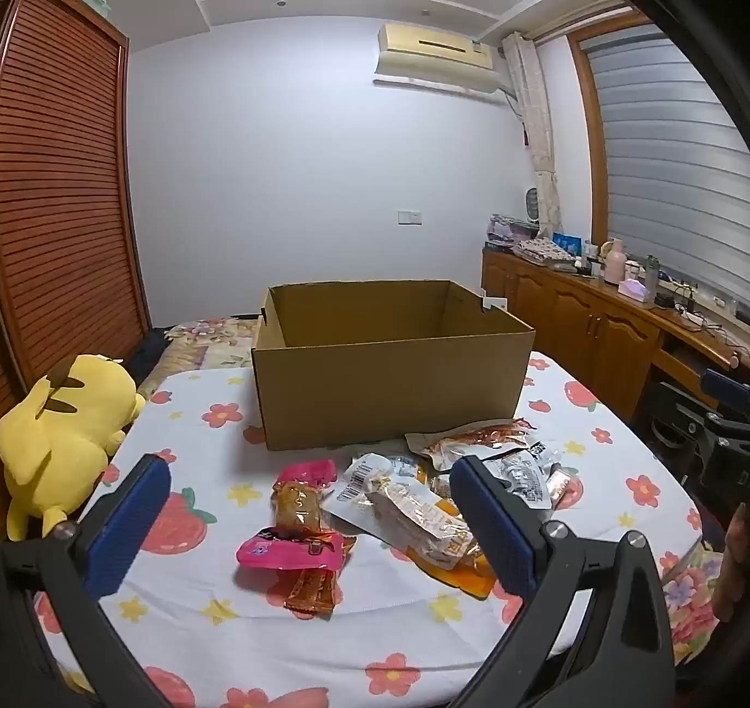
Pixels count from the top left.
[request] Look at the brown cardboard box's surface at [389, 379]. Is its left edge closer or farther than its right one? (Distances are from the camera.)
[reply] closer
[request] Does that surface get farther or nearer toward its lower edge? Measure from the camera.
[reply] farther
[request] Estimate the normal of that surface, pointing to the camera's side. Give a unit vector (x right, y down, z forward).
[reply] (0.23, 0.47, -0.85)
